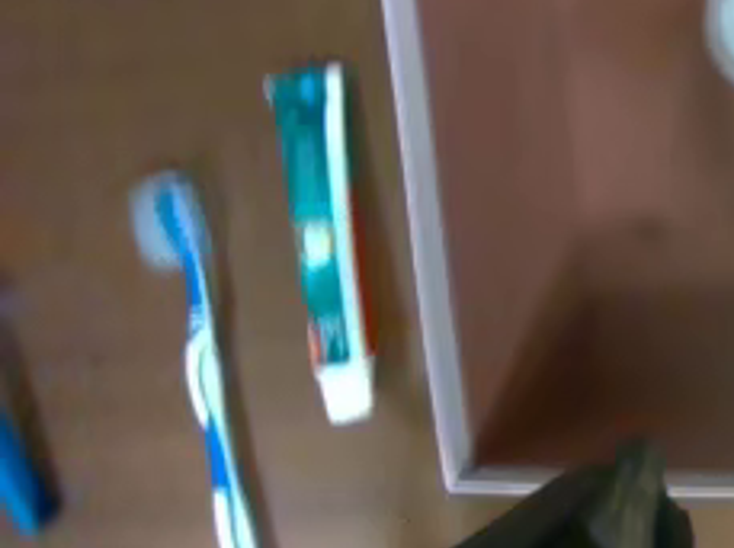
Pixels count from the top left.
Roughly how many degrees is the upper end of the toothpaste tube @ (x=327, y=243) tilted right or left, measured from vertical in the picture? left by 7°
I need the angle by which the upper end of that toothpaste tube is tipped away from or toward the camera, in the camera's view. 0°
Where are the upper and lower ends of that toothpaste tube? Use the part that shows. (x=304, y=66) and (x=350, y=422)
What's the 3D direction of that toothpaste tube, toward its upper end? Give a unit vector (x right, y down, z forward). (-0.15, -0.99, -0.03)
